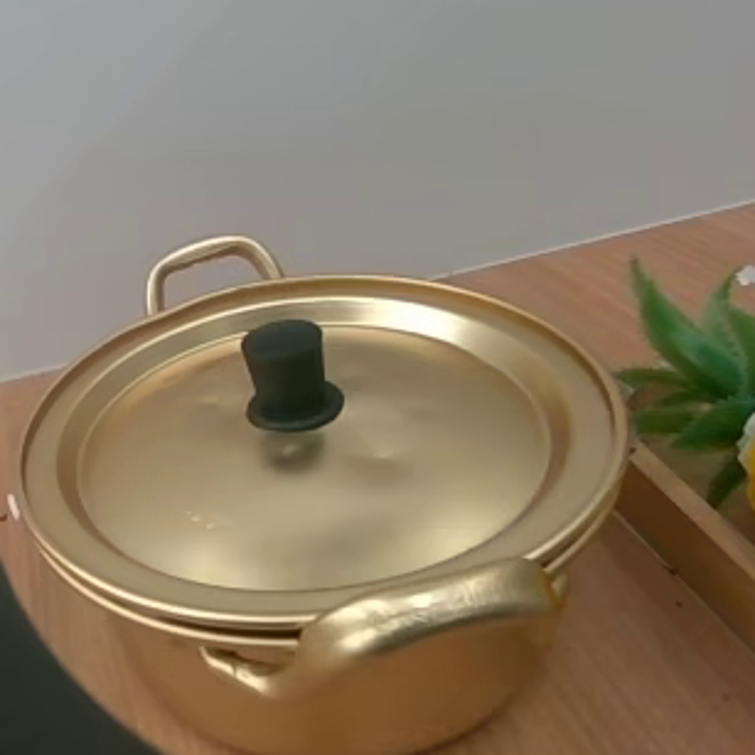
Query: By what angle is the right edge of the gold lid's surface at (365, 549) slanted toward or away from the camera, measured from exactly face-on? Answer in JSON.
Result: {"direction": "toward", "degrees": 6}
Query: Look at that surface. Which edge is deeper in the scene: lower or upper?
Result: the upper edge
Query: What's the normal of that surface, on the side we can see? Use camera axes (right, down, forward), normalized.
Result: x=-0.09, y=-0.85, z=-0.51
